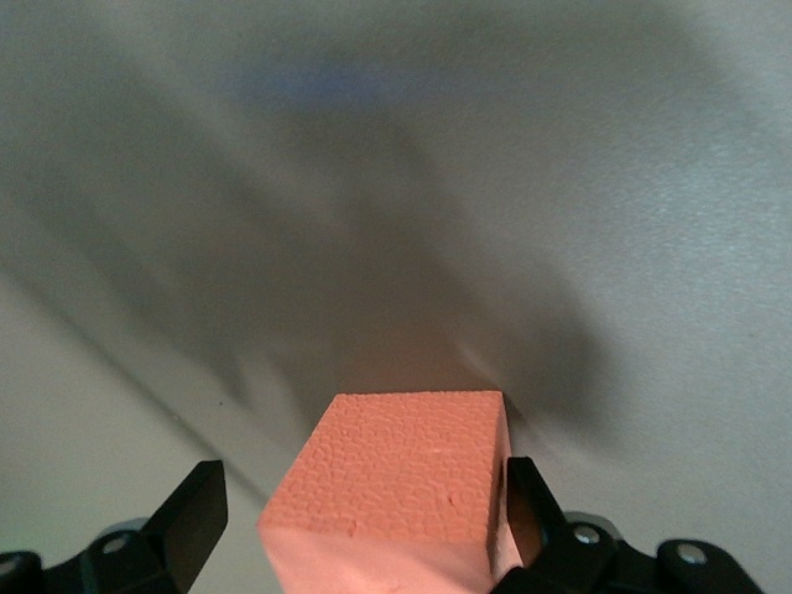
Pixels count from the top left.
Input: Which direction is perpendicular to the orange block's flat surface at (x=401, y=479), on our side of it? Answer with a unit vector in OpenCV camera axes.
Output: [-0.16, -0.91, -0.38]
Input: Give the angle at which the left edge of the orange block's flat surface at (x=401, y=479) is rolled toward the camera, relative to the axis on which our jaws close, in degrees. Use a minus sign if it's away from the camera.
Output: -9
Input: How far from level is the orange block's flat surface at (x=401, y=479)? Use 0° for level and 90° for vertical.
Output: 87°
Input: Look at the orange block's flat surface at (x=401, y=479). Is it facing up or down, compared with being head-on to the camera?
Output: up
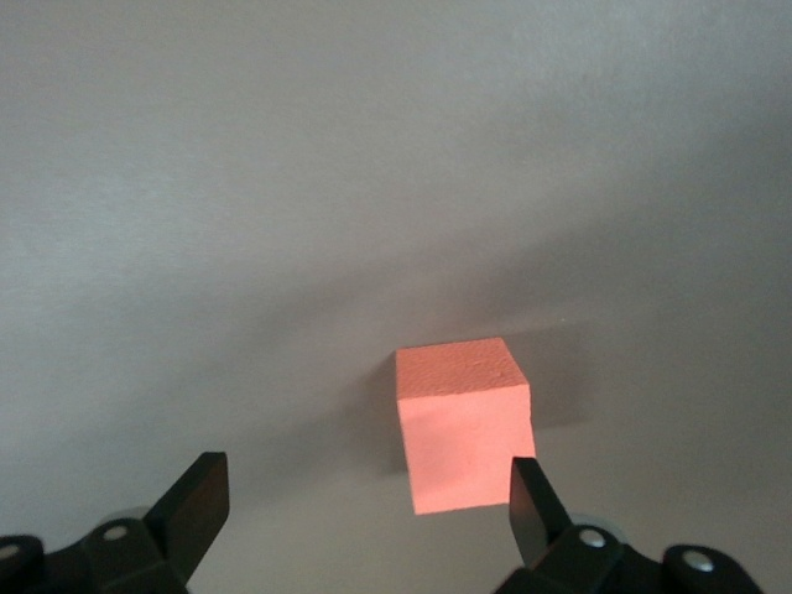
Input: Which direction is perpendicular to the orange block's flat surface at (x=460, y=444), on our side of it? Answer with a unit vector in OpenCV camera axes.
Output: [-0.04, 0.24, -0.97]
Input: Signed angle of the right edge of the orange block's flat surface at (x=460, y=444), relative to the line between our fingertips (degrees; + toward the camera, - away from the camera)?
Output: 2
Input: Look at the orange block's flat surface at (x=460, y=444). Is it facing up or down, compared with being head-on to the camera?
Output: down
